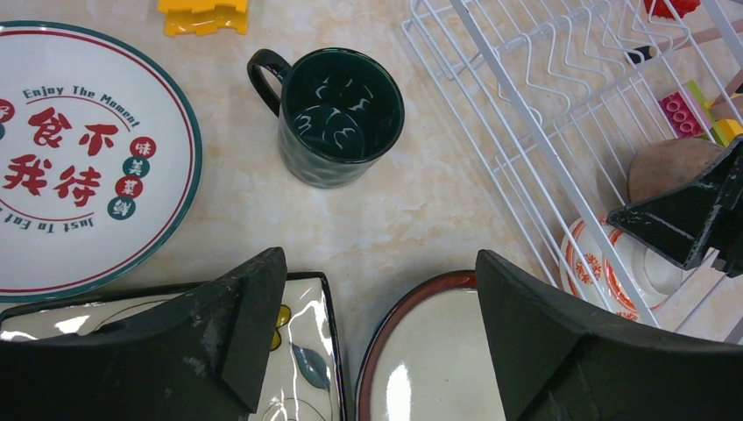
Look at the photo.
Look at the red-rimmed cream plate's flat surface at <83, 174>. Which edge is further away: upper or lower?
the upper edge
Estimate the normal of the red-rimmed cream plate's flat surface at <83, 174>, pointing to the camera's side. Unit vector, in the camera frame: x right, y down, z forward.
(0.26, -0.21, -0.94)
